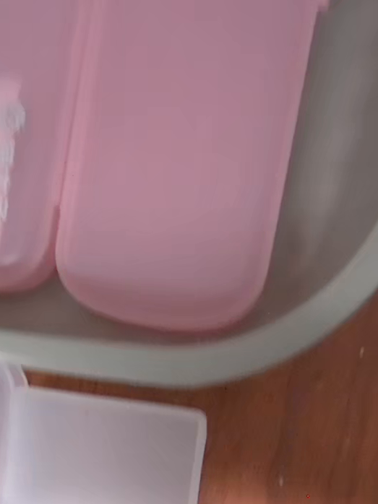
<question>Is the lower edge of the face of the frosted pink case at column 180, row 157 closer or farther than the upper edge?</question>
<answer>Closer.</answer>
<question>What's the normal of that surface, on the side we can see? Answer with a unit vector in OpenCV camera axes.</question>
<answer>(-0.07, -0.26, -0.96)</answer>
